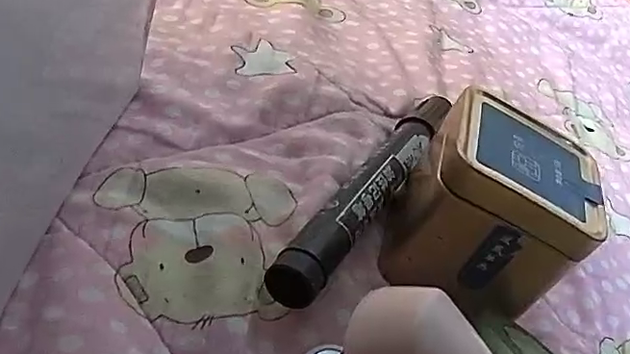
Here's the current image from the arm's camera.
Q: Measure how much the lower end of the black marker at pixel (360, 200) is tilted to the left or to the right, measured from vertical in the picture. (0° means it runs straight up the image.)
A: to the left by 40 degrees
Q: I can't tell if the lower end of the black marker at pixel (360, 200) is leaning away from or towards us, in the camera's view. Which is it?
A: towards us
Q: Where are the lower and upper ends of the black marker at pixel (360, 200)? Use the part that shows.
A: (278, 304) and (446, 101)
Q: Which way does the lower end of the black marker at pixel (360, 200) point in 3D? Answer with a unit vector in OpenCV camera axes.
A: [-0.43, 0.46, -0.78]
